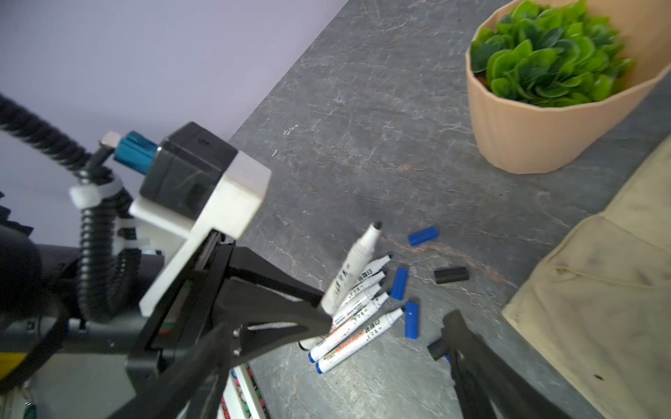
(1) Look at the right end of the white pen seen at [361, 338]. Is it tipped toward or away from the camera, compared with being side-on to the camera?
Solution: Toward the camera.
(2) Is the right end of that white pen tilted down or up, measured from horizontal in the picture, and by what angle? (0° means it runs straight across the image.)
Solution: Up by 36 degrees.
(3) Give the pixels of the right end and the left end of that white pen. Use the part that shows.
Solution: [403, 308] and [317, 370]
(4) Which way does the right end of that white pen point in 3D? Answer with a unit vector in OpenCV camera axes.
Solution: (0.79, -0.59, -0.13)
